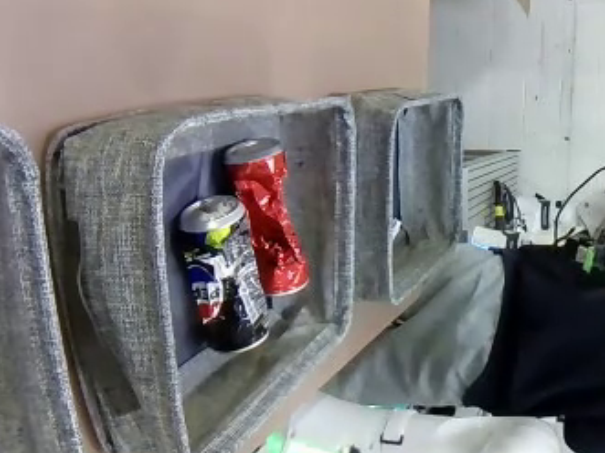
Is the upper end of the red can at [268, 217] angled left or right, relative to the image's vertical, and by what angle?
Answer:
left by 15°
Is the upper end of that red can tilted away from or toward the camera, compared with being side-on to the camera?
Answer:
toward the camera
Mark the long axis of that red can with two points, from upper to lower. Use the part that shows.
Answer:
[248, 140] and [290, 293]
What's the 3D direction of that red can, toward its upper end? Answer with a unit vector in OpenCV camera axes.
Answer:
[-0.24, -0.88, -0.41]
